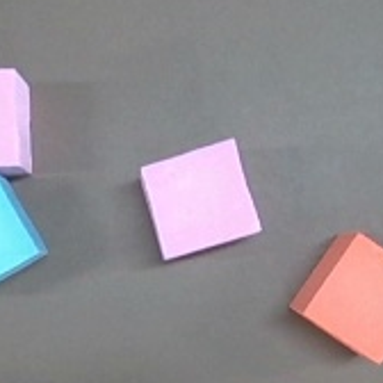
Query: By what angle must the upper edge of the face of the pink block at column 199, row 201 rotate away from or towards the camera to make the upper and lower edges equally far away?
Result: Turn it towards the camera by 3 degrees
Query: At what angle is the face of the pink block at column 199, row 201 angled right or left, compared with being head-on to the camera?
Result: Right by 2 degrees
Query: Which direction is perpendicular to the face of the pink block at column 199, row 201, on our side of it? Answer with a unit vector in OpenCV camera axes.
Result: [0.02, -0.07, -1.00]
